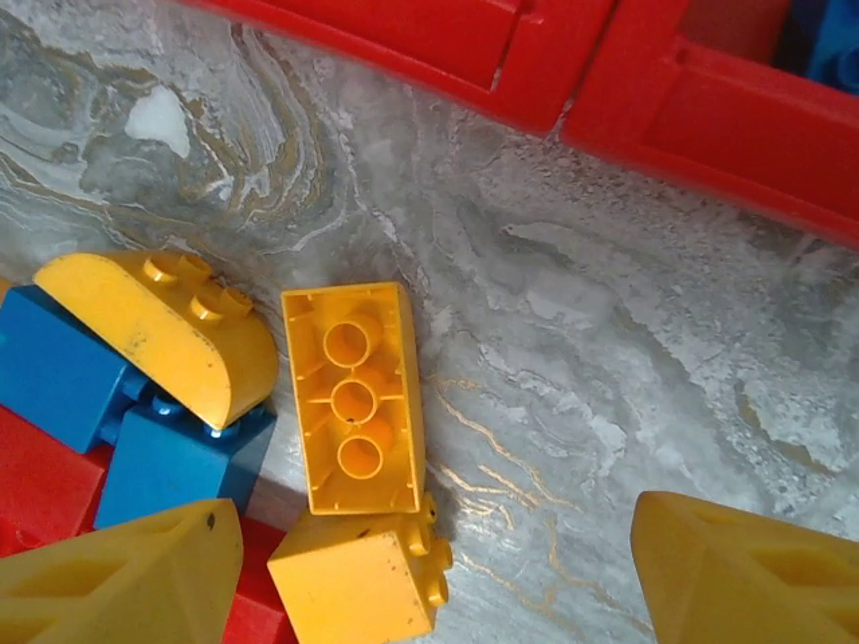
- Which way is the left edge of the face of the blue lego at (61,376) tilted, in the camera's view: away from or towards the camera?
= Away
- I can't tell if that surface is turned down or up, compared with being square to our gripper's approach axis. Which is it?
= Up
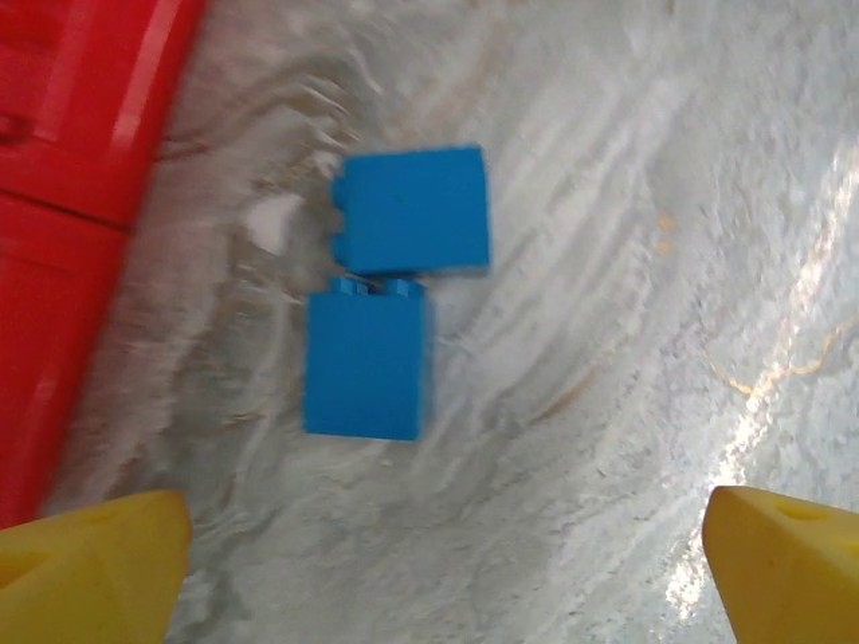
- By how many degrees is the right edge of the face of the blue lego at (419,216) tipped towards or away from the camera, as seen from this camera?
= 11° towards
